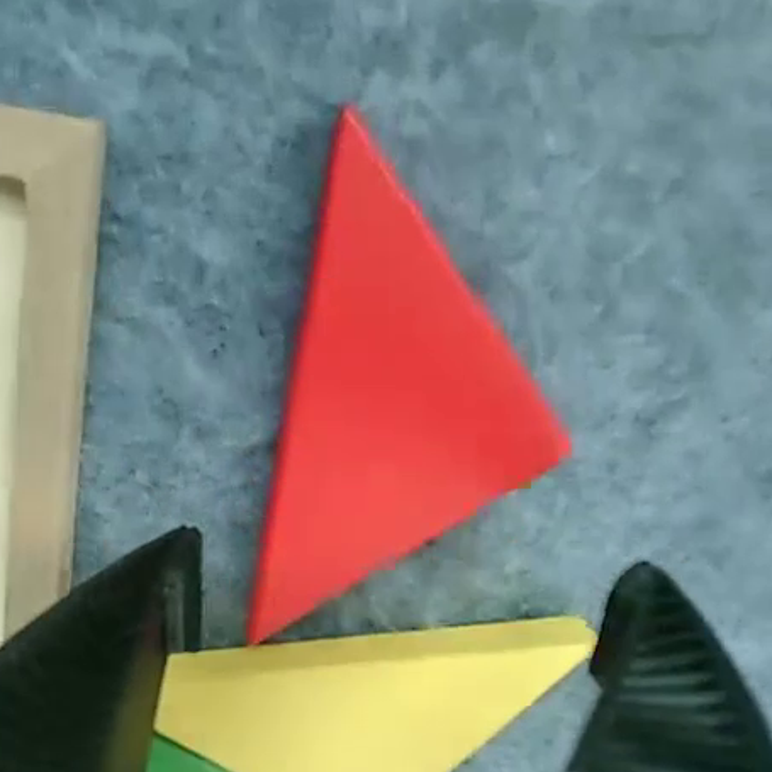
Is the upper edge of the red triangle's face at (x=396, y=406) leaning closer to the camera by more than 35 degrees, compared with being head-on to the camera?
No
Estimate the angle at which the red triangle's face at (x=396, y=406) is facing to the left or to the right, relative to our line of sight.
8 degrees right
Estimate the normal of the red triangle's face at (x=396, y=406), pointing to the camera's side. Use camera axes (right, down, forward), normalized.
[0.12, 0.32, -0.94]
